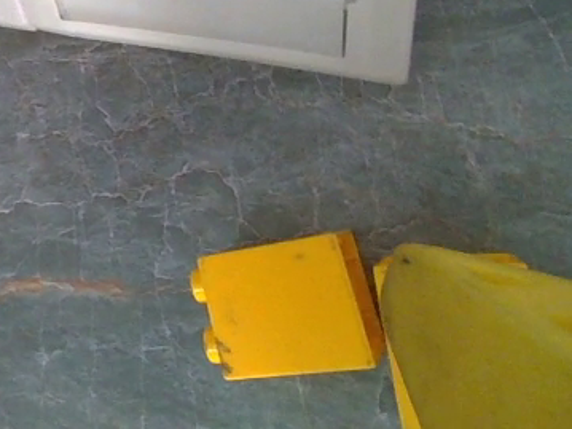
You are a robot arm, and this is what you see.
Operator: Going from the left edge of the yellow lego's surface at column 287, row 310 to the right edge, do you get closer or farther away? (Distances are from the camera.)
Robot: closer
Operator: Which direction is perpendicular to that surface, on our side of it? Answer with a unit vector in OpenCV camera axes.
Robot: x=-0.20, y=0.03, z=-0.98
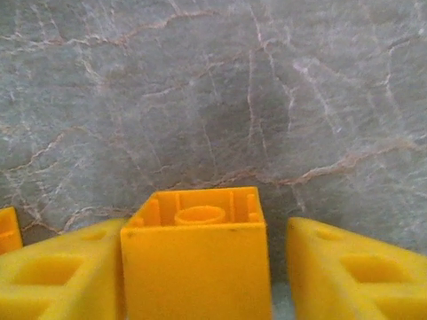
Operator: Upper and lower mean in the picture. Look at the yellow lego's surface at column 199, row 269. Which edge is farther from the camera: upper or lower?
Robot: the lower edge
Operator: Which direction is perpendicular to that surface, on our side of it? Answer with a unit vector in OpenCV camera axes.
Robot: x=-0.07, y=0.16, z=-0.98
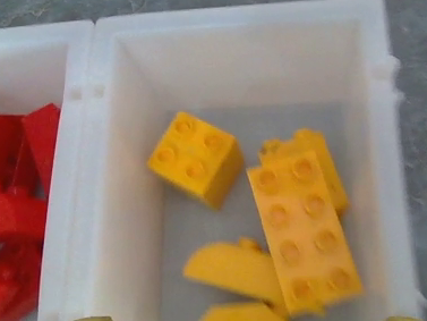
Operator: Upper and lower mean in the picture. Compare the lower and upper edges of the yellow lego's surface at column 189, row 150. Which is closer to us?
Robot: the lower edge
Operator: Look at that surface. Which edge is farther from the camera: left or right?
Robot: the left edge
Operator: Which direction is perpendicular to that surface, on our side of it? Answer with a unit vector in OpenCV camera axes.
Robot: x=-0.18, y=-0.28, z=-0.94
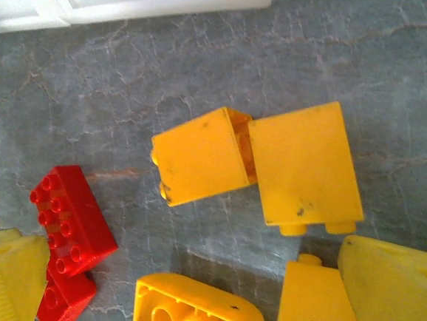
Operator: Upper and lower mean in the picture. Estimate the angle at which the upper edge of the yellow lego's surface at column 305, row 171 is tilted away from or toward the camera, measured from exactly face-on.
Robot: toward the camera by 4°
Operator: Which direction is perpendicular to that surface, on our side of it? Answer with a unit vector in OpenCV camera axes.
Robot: x=-0.42, y=0.03, z=-0.91
